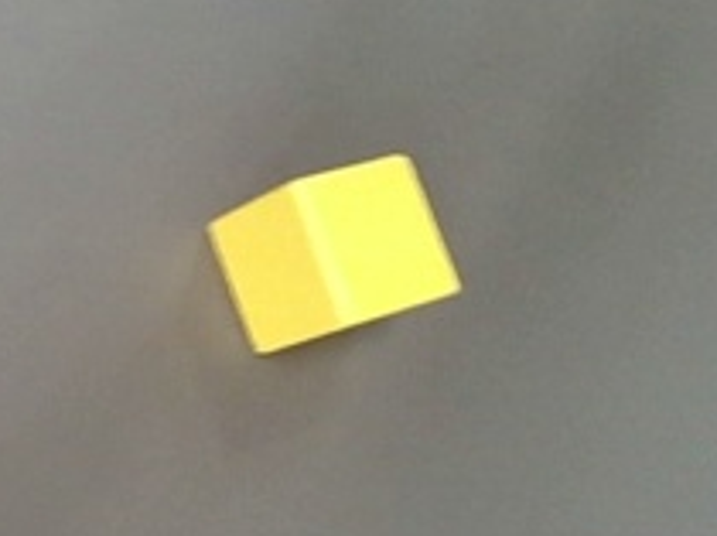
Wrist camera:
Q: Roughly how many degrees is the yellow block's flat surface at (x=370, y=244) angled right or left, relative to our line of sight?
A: Right by 38°
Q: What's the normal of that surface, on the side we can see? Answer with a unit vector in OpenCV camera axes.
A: x=0.59, y=-0.25, z=-0.77
